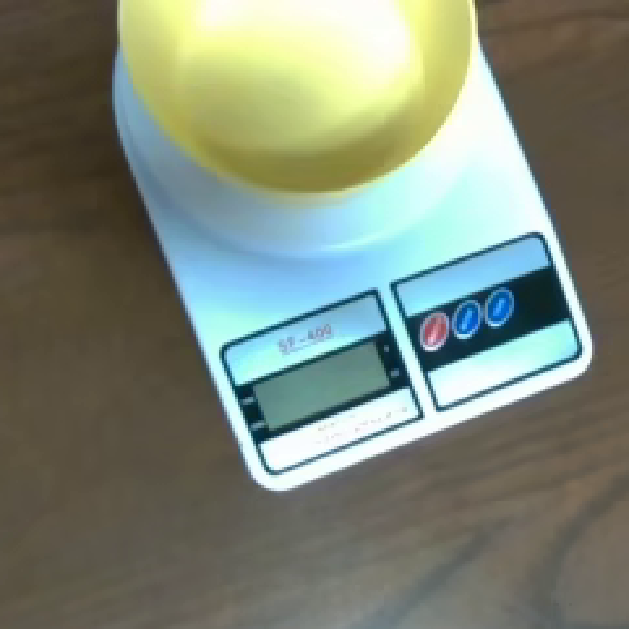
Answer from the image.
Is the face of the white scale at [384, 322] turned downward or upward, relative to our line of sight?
Upward

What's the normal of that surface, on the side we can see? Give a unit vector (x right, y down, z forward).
x=0.06, y=-0.15, z=-0.99

